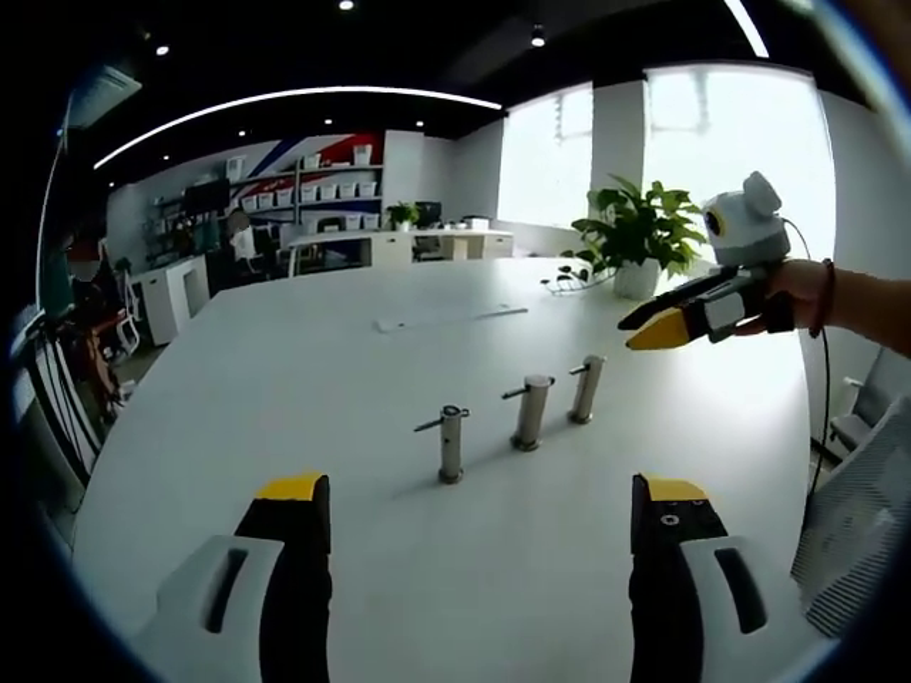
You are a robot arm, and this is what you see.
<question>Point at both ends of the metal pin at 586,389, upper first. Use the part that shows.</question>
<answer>593,354 and 578,423</answer>
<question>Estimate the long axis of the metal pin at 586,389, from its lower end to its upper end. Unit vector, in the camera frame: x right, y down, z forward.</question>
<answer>[0.00, -0.93, -0.36]</answer>
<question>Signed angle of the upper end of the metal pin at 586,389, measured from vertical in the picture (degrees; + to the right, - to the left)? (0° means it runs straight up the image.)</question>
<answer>12</answer>
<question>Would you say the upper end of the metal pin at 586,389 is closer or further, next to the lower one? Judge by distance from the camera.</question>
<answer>Closer</answer>
